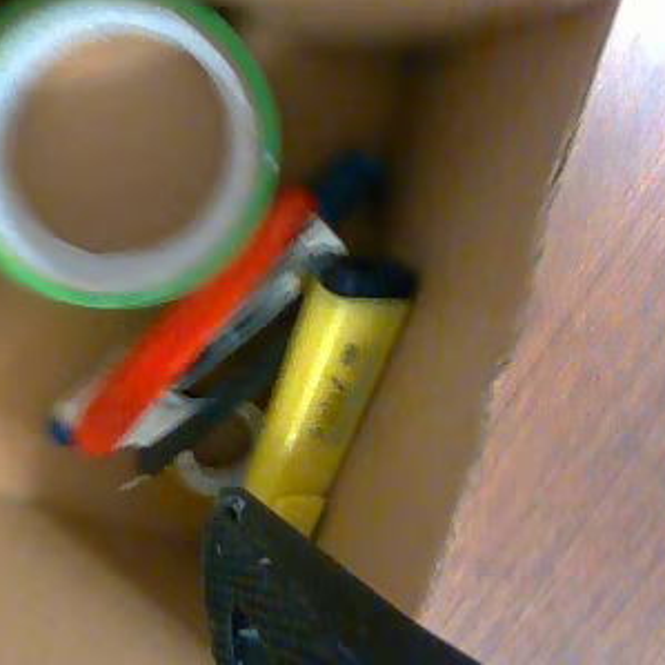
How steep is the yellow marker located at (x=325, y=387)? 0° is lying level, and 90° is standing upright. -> 5°
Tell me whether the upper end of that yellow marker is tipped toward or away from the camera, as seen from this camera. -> Toward the camera
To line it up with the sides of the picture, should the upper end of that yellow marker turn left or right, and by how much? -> Turn it left by 22°
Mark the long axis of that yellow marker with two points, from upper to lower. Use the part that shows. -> (x=377, y=256) and (x=272, y=517)
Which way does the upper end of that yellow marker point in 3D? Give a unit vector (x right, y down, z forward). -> x=0.34, y=-0.90, z=-0.26
